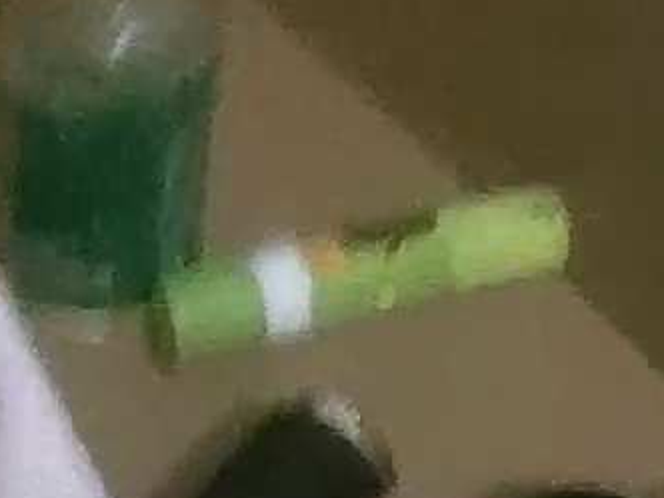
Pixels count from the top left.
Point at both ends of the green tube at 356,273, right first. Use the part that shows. 570,224 and 145,334
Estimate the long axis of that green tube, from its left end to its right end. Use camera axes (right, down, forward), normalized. (0.92, -0.21, 0.32)
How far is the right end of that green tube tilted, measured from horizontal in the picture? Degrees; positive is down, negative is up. -15
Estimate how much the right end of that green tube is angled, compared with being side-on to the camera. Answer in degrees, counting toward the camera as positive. -20
